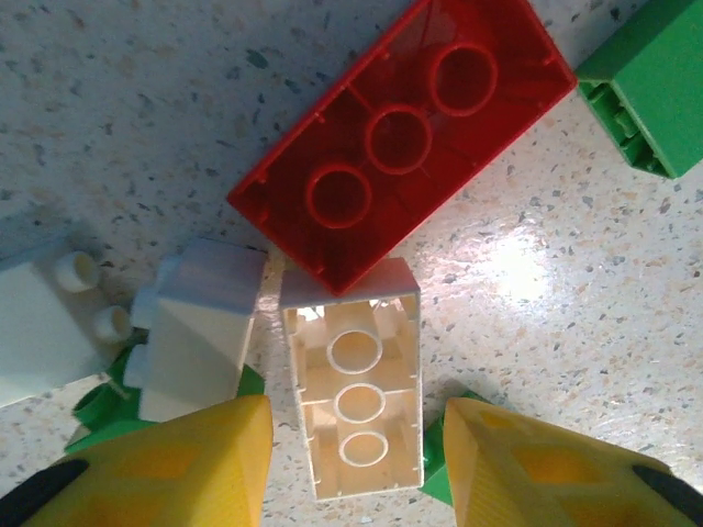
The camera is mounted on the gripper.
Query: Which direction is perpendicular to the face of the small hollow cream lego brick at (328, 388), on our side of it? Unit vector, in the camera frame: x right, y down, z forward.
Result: (0.09, 0.40, -0.91)
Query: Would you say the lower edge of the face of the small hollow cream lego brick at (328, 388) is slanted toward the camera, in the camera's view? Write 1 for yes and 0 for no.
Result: 0
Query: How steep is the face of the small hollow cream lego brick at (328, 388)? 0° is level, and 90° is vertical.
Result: 0 degrees.
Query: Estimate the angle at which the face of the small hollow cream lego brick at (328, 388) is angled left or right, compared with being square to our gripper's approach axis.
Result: 7 degrees right.
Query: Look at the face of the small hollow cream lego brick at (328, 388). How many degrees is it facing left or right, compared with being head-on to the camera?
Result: 4 degrees right.
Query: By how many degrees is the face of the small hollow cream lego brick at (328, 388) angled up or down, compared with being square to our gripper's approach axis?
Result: 3 degrees up.
